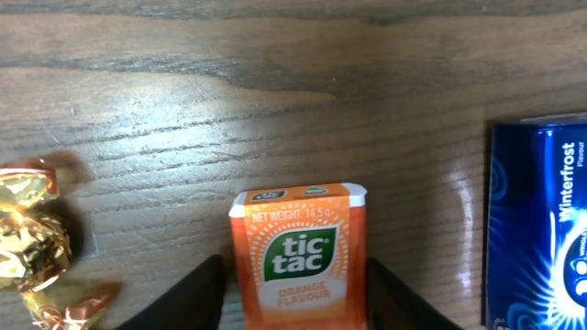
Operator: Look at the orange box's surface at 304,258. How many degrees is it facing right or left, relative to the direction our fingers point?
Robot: 8 deg right
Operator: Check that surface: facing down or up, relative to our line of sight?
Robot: down
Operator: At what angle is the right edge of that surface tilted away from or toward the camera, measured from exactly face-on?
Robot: 7 deg away from the camera
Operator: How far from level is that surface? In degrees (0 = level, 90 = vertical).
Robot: 1 deg
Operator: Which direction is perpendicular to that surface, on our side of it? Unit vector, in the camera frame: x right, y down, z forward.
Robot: x=0.08, y=0.16, z=-0.98
